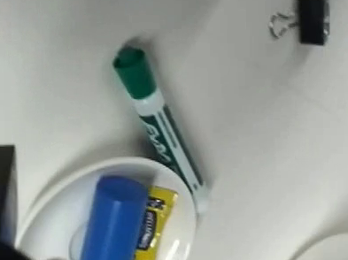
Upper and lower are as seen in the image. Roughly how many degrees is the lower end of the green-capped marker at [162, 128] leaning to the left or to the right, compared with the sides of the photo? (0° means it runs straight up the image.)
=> Right by 29 degrees.
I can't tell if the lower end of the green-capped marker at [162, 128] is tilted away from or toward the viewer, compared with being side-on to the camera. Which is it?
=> Away.
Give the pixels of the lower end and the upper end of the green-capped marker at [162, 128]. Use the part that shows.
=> [207, 210] and [119, 50]
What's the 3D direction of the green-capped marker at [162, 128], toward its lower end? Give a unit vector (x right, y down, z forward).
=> (0.36, 0.69, 0.62)
